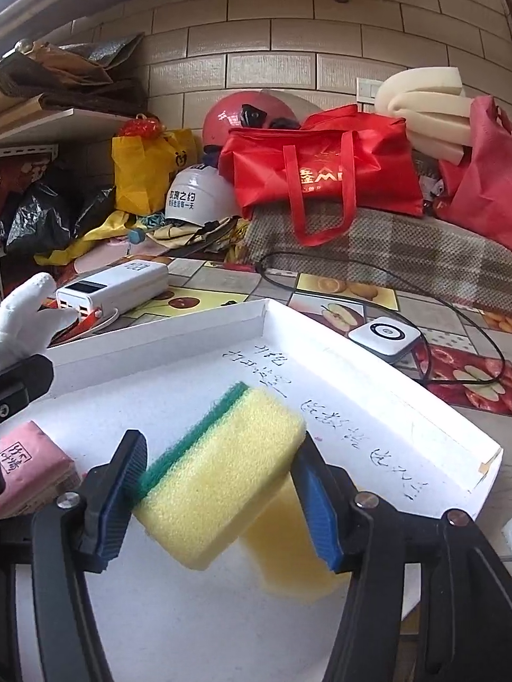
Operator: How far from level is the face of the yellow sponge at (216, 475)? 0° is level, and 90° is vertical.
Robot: 27 deg
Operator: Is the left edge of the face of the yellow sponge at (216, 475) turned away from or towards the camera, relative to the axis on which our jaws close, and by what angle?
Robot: 4 deg away from the camera
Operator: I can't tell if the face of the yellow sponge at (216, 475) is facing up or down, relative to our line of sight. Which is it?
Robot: up
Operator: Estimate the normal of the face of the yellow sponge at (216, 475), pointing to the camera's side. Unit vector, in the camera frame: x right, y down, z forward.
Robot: (0.04, -0.56, -0.82)
